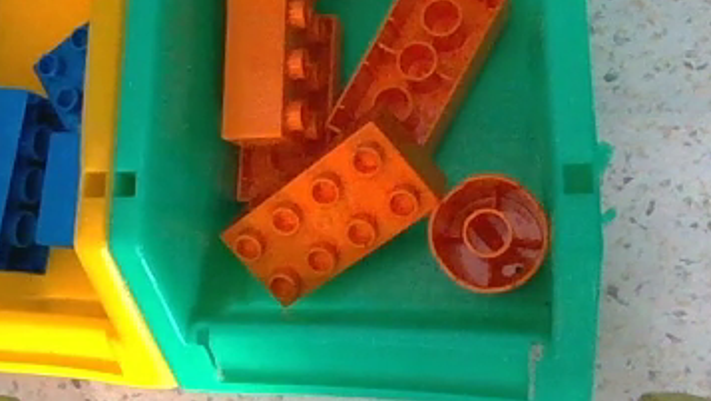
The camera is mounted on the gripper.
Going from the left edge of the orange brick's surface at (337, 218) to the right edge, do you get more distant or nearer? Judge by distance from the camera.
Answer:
nearer
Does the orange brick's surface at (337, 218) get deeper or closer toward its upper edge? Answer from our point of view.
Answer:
closer
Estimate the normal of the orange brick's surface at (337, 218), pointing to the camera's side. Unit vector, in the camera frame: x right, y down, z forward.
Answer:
(-0.19, 0.40, -0.90)
